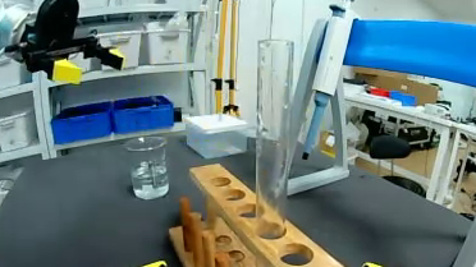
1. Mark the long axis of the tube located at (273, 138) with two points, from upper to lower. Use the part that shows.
(276, 40) and (269, 238)
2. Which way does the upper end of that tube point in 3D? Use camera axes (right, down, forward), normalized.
(-0.02, -0.96, -0.30)
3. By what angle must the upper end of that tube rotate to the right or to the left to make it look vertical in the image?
Turn it 2° left
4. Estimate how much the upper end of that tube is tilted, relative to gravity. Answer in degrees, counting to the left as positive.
1
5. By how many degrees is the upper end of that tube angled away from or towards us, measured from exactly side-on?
21° towards
